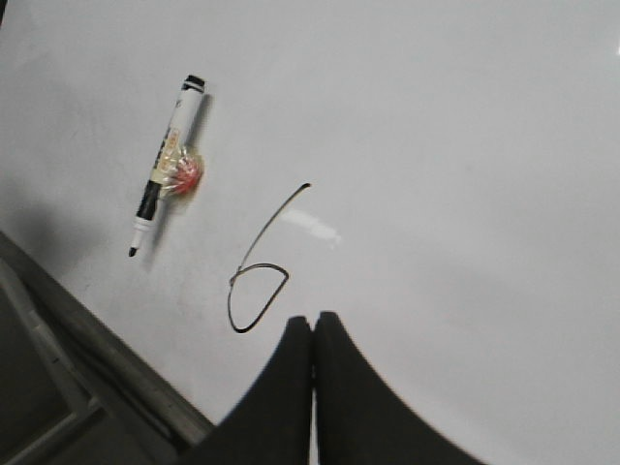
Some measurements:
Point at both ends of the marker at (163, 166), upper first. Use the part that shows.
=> (197, 77) and (128, 255)
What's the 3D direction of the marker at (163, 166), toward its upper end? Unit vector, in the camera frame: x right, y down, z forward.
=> x=0.38, y=-0.92, z=-0.11
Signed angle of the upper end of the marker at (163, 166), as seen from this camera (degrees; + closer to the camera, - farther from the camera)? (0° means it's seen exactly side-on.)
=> 6
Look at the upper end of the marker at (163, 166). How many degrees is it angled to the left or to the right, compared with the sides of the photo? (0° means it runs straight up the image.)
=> 21° right
